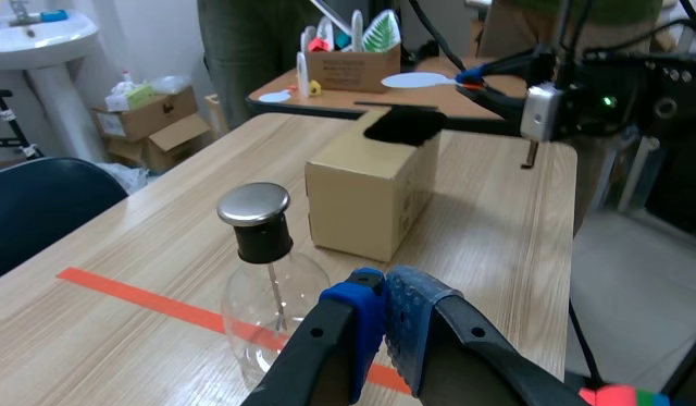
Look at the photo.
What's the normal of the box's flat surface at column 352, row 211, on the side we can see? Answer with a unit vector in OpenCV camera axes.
[-0.41, 0.45, -0.79]
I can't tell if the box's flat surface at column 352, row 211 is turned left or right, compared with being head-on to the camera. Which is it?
left
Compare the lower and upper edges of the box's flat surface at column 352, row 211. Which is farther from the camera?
the lower edge
